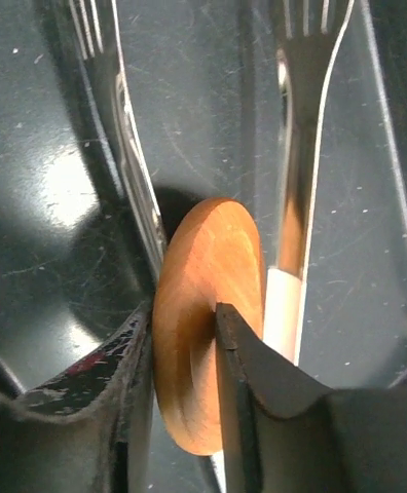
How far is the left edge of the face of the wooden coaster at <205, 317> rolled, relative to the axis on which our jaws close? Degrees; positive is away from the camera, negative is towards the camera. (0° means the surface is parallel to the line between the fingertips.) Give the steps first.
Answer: Normal (right, down, forward): (0.87, -0.02, -0.50)
Line between the fingertips: (1.00, 0.01, 0.02)
Result: -59
